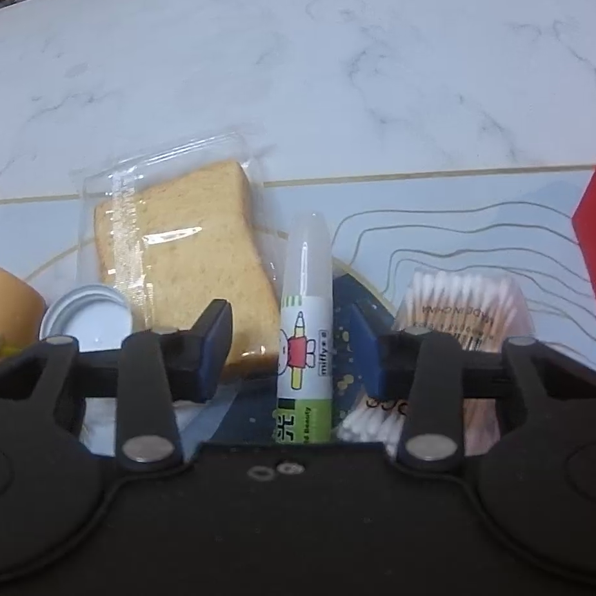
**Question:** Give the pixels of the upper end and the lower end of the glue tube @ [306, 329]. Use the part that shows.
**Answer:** [309, 212] and [302, 444]

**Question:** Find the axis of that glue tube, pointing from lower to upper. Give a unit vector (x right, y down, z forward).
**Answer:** x=0.03, y=-0.99, z=0.12

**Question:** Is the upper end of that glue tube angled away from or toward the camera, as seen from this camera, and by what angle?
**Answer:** away from the camera by 3 deg

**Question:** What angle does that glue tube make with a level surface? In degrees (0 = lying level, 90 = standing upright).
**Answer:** 18 deg

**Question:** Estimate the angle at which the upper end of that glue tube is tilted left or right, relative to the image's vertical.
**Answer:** right by 2 deg

